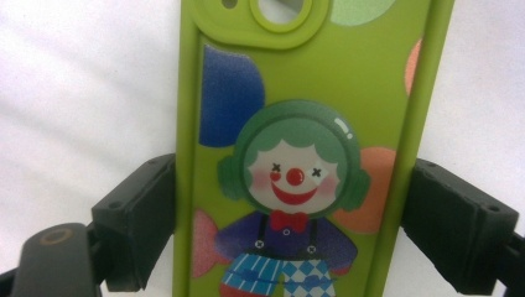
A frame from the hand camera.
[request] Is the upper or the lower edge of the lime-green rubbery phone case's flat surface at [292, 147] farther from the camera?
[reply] Lower.
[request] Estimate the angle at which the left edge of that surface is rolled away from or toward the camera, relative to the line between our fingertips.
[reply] Away by 1°.
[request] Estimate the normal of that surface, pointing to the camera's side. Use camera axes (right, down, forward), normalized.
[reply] (-0.01, 0.20, -0.98)
